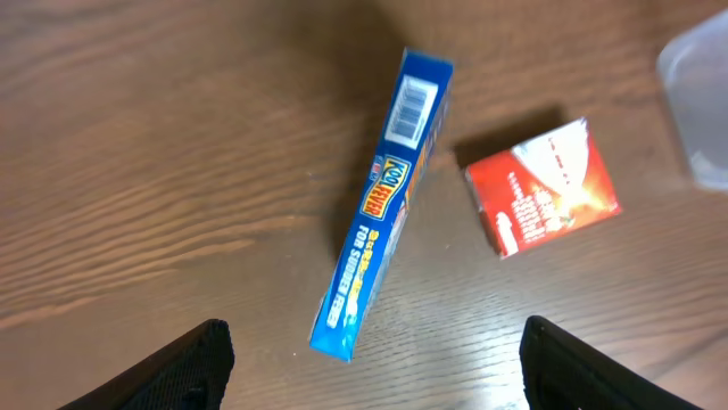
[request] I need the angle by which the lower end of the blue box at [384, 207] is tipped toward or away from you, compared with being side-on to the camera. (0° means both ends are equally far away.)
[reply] away by 5 deg
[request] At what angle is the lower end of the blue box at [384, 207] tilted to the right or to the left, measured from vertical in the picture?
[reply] left by 20 deg
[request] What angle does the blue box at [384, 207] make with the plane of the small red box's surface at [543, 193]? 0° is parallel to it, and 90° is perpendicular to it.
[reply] 1 deg
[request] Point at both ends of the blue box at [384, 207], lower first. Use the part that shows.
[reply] [330, 355] and [438, 59]
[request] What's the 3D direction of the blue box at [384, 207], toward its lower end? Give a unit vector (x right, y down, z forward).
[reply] (-0.34, 0.94, 0.08)
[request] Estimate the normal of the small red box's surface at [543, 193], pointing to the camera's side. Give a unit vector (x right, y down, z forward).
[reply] (-0.11, 0.03, -0.99)
